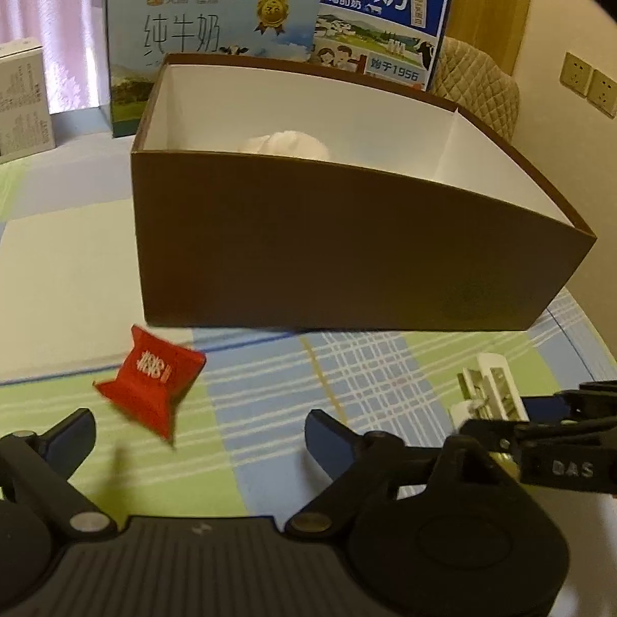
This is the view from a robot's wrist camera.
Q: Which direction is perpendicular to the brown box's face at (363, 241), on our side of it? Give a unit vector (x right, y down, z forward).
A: (0.18, 0.76, -0.62)
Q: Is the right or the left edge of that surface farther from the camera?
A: Right
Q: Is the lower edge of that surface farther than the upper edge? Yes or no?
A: Yes
